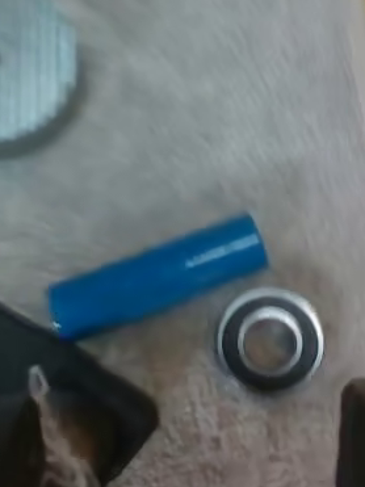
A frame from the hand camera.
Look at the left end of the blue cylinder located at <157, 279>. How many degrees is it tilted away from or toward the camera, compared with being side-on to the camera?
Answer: Toward by 1 deg
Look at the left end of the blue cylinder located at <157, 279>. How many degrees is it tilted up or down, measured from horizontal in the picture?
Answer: Down by 21 deg
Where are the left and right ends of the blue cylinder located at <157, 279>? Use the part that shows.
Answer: <52, 320> and <261, 238>
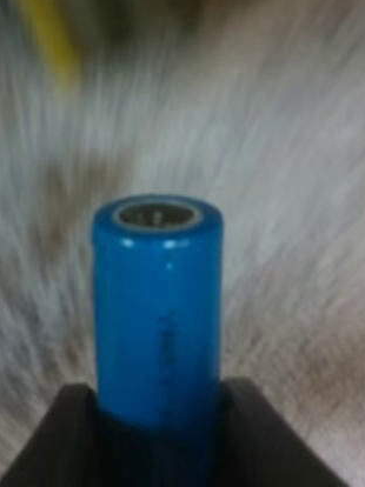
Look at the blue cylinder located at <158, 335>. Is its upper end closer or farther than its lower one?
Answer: Closer
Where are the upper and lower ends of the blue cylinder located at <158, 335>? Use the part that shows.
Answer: <158, 195> and <158, 486>
